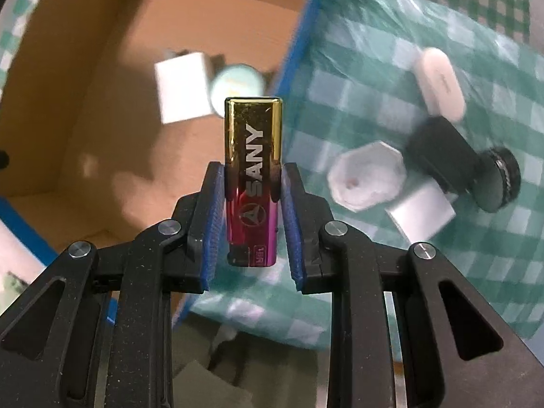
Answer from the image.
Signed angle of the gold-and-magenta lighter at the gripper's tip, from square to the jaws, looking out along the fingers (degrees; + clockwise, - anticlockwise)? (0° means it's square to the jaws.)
2
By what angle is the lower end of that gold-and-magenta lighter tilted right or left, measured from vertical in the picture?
2° left
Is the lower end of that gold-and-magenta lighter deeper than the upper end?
yes
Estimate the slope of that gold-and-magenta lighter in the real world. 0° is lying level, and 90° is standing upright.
13°
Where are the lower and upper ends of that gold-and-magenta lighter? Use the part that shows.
x=249, y=267 and x=255, y=96
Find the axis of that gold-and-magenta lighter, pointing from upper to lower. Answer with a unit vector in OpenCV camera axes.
[-0.05, 0.91, 0.42]
